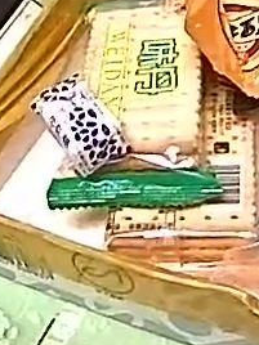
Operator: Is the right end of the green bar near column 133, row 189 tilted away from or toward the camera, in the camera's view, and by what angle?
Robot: toward by 7 degrees
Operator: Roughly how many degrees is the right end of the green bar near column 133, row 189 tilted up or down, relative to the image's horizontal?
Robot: up by 2 degrees
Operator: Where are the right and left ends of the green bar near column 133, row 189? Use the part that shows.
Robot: column 220, row 185 and column 46, row 192
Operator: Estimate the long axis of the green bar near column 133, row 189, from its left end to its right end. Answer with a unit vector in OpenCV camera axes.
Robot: [0.99, -0.04, -0.13]
